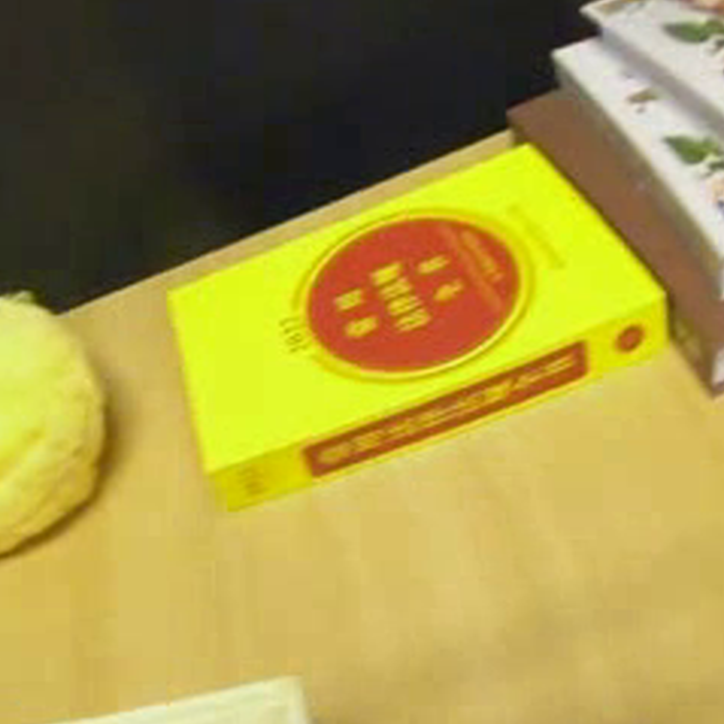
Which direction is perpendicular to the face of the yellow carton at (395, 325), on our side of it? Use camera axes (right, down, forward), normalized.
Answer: (-0.25, -0.69, -0.68)
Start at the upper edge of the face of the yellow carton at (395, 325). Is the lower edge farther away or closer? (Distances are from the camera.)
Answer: closer
